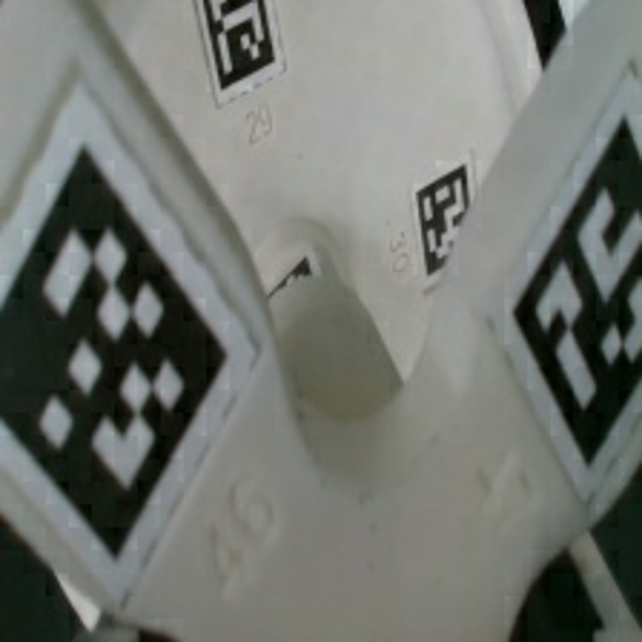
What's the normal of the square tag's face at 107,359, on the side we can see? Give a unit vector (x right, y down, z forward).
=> (0.19, 0.32, -0.93)
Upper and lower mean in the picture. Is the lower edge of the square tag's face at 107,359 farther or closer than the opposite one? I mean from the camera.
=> Farther
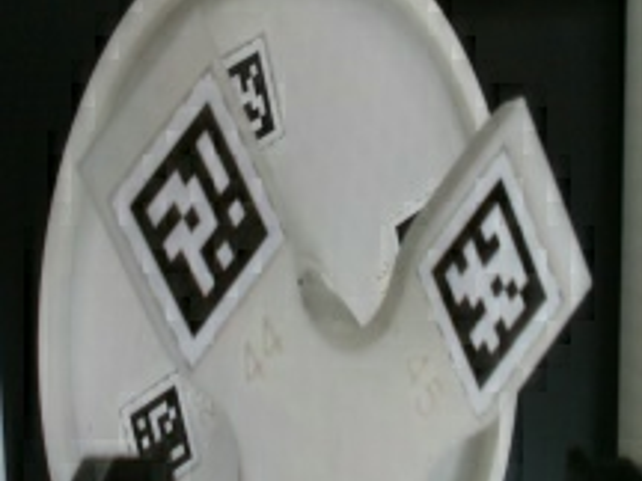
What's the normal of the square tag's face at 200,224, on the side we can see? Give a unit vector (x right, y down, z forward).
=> (0.10, 0.10, -0.99)
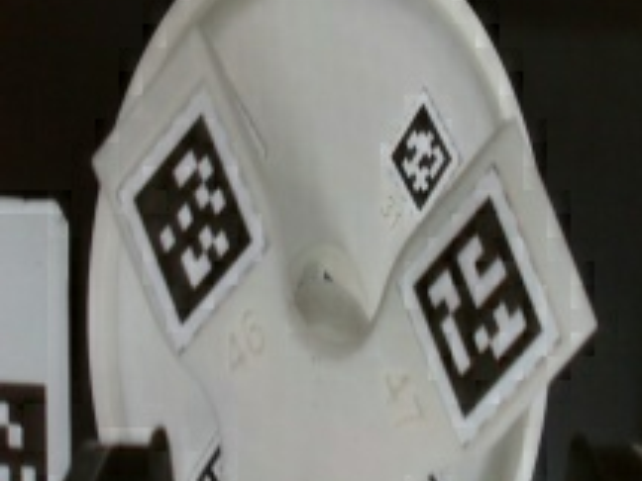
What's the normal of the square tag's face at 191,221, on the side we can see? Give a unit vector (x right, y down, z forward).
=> (-0.11, 0.06, -0.99)
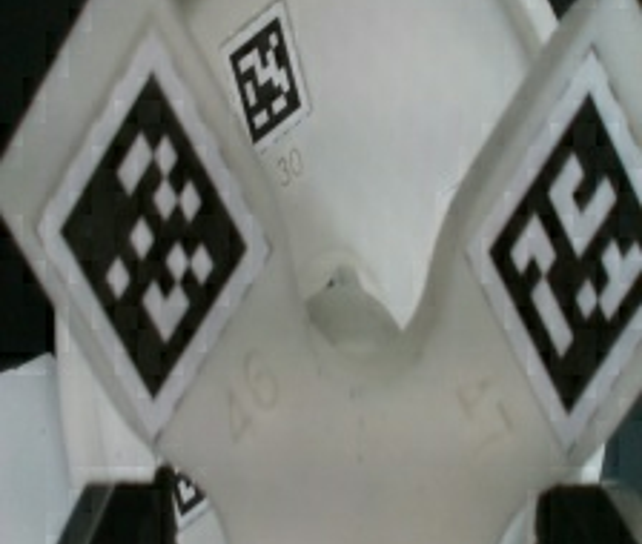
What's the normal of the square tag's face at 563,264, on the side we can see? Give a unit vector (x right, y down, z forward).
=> (-0.05, 0.17, -0.98)
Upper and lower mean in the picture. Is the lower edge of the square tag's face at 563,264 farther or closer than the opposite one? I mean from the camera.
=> Farther
